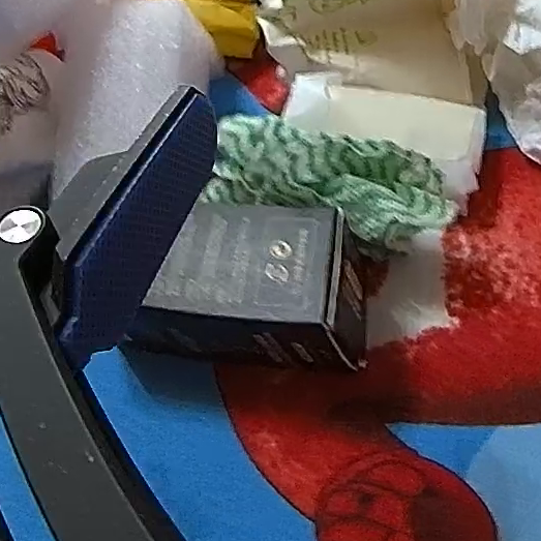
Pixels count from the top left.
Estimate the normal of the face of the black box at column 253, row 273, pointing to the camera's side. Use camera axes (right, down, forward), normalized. (-0.29, -0.46, -0.84)
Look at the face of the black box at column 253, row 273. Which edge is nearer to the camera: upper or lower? The lower edge
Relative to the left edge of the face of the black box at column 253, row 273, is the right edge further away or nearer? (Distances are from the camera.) Nearer
